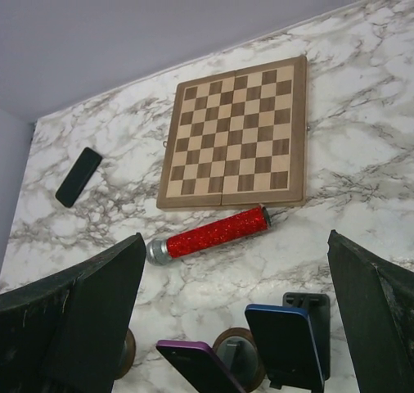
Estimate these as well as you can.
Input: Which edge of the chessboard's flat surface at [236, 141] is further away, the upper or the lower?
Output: the upper edge
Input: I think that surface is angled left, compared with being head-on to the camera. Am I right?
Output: yes
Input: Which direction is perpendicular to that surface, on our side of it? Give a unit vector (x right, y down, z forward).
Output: x=-0.48, y=-0.33, z=-0.81
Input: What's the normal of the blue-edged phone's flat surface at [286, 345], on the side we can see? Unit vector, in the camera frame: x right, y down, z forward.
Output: x=-0.39, y=0.53, z=-0.75
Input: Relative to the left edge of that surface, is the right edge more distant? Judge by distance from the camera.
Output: no
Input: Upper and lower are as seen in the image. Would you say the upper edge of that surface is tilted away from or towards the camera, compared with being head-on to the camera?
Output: towards the camera
